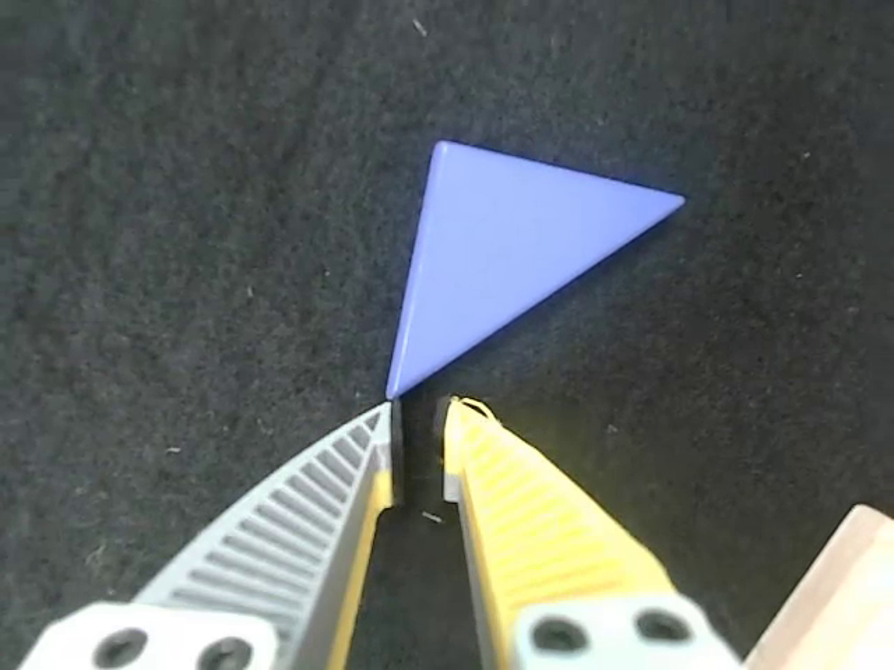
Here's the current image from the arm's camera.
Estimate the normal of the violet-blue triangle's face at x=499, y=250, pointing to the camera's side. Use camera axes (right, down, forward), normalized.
(0.08, 0.10, -0.99)
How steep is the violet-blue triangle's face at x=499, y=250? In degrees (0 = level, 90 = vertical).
2°
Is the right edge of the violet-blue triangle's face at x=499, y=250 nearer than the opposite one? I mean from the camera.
nope
